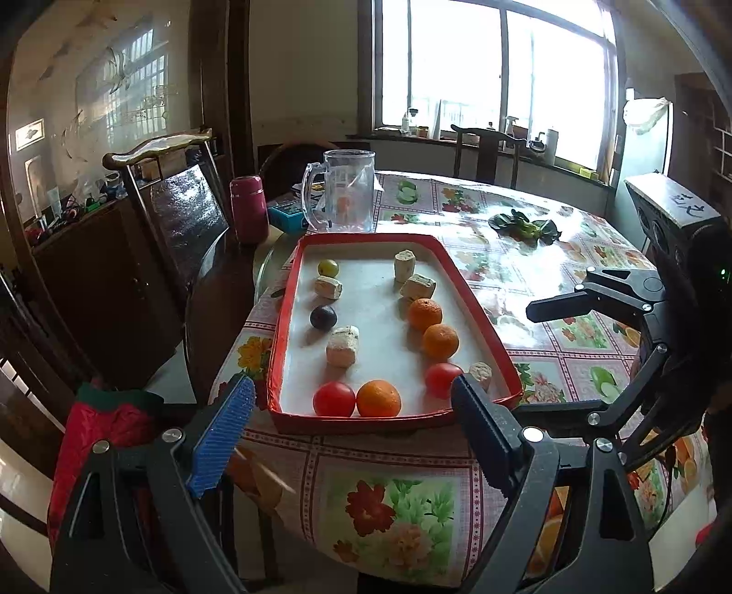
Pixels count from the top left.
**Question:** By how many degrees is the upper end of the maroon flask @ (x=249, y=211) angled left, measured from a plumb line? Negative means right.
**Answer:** -2

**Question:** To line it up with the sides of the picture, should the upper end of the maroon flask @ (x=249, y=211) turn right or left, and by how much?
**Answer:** Turn it 7° right

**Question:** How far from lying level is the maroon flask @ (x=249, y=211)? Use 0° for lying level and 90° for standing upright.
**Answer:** 83°

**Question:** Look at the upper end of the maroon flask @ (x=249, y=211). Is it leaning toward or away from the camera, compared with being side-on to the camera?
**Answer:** Toward the camera

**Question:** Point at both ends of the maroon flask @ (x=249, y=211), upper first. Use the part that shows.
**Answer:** (x=246, y=176) and (x=254, y=246)

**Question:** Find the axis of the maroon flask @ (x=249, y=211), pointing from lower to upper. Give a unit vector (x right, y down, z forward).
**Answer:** [0.01, -0.86, -0.50]

